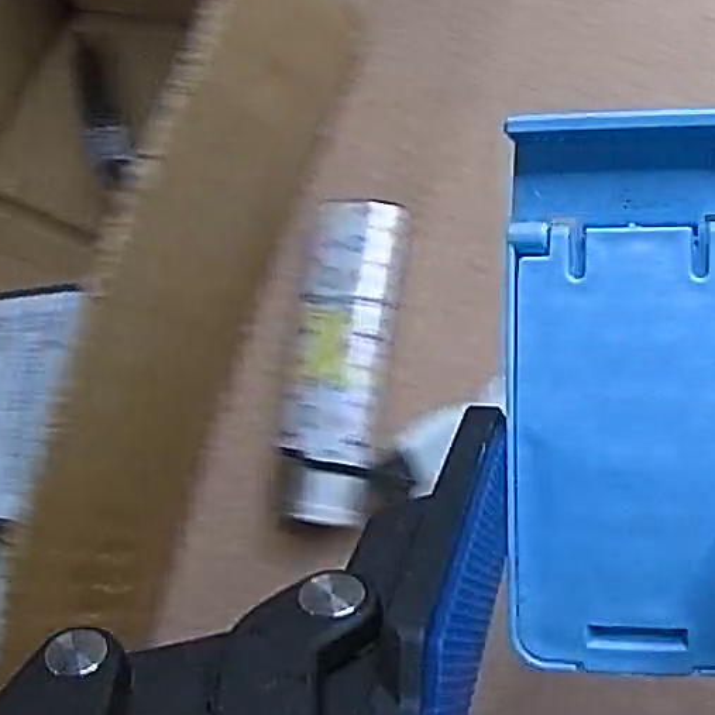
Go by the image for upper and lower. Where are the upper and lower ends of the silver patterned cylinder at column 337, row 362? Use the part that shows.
column 366, row 197 and column 316, row 527
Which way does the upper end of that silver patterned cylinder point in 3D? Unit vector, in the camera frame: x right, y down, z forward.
[0.15, -0.97, 0.19]
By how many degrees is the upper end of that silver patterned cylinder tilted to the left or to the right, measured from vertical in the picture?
Right by 9 degrees
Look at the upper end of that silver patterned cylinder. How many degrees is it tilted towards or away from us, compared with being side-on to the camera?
Away by 11 degrees
